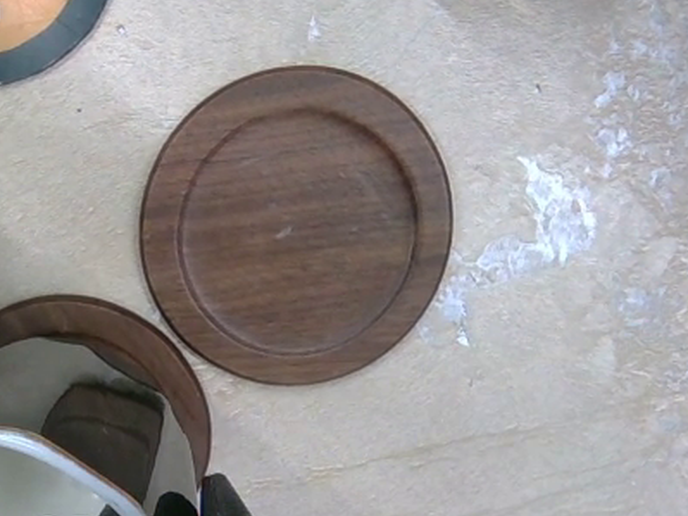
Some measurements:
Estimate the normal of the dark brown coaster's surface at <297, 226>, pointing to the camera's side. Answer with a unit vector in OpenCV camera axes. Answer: (0.17, 0.10, -0.98)
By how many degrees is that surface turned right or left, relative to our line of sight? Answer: 6 deg right.
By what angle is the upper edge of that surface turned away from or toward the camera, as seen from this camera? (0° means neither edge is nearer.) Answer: 3 deg toward the camera.
